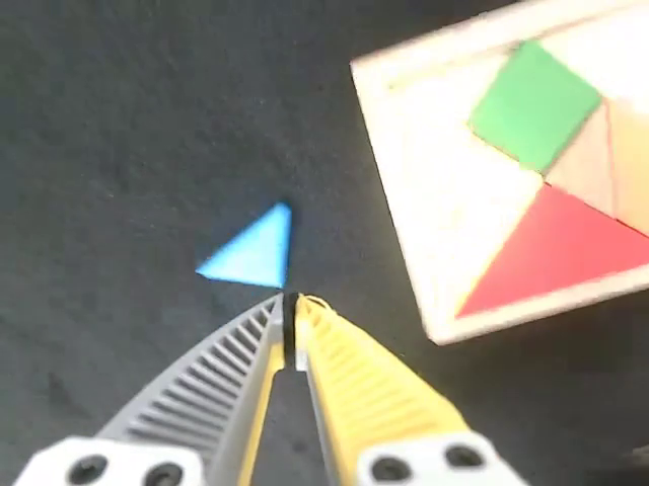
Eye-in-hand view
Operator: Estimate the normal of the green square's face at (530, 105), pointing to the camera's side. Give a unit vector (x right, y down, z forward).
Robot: x=-0.02, y=0.37, z=-0.93
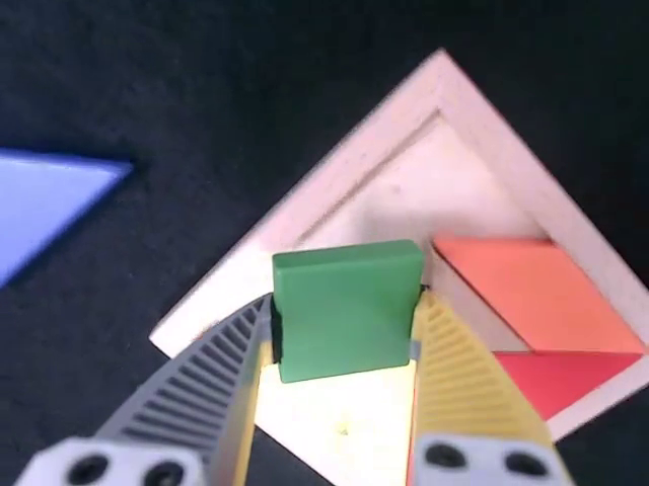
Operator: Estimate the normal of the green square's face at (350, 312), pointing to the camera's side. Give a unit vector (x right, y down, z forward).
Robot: x=0.15, y=0.45, z=-0.88
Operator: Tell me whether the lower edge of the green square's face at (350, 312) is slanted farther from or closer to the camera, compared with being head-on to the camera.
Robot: Farther from the camera
